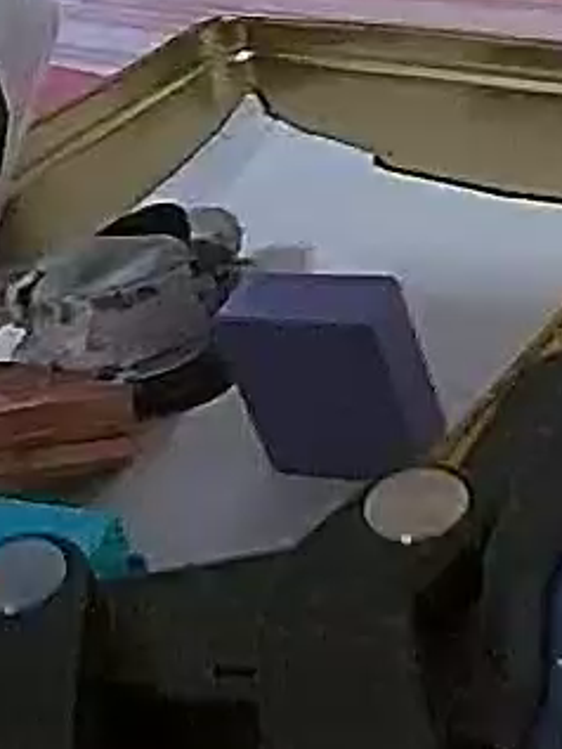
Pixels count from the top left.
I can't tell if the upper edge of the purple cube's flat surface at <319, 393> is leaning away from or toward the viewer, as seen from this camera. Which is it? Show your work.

Normal (right, down, forward): x=-0.40, y=0.56, z=-0.72
Result: Toward the viewer

